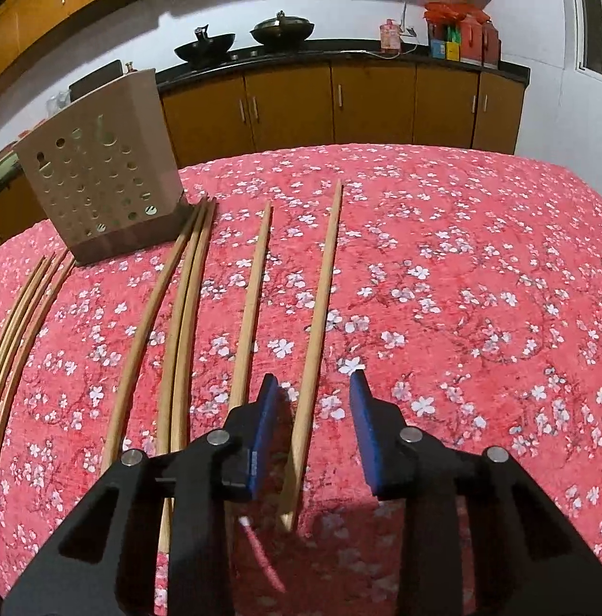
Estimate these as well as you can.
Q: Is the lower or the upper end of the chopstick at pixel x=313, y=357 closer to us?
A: lower
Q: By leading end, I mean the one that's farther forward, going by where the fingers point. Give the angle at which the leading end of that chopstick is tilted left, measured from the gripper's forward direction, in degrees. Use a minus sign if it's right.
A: -9
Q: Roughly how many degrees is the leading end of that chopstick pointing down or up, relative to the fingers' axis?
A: 35 degrees up
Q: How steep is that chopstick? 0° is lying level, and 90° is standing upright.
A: 0 degrees
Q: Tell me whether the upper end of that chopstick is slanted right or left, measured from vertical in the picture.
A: right
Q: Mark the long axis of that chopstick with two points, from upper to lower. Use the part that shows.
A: x=339, y=181 and x=285, y=531
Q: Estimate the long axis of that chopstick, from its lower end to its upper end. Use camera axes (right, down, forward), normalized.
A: (0.16, -0.76, 0.63)
